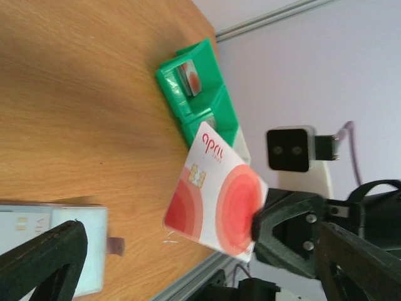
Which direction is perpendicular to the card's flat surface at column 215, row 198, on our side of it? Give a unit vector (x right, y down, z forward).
x=0.73, y=0.01, z=-0.68

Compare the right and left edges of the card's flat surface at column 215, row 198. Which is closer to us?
the left edge

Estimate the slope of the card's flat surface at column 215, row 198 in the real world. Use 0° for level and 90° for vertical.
19°

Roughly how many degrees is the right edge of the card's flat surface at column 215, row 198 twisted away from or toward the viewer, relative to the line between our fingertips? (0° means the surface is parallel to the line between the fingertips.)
away from the viewer by 47°

